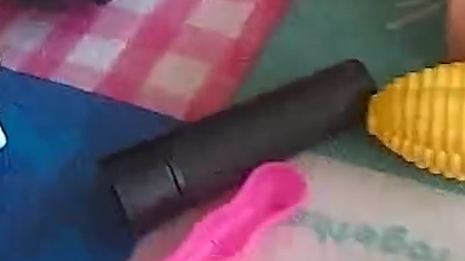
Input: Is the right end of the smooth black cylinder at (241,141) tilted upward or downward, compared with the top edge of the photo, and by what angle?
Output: Up by 25 degrees.
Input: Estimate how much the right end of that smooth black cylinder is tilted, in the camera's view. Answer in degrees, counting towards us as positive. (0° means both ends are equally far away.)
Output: -13
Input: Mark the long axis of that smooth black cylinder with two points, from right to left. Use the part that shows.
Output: (374,79) and (110,203)
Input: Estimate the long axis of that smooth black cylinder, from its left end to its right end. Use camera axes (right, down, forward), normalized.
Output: (0.89, -0.41, 0.22)
